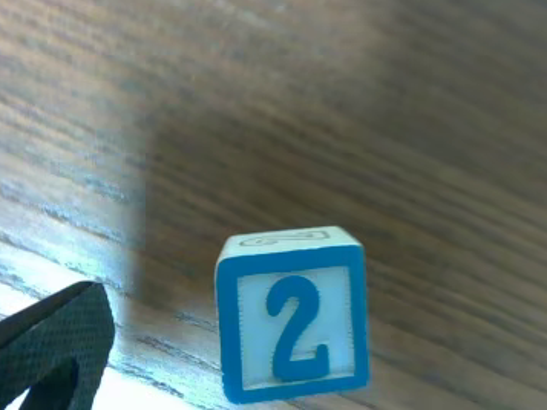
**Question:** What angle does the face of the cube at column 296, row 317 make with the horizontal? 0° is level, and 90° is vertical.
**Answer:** 0 degrees

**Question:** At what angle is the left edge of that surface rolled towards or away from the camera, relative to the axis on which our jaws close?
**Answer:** 10 degrees towards

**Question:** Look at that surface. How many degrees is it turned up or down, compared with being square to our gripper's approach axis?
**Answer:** 30 degrees up

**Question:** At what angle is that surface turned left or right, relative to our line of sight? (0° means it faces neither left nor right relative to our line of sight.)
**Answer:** 4 degrees right

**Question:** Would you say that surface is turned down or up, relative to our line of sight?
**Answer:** down

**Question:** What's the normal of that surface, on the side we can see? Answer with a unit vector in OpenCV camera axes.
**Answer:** x=0.03, y=0.07, z=-1.00

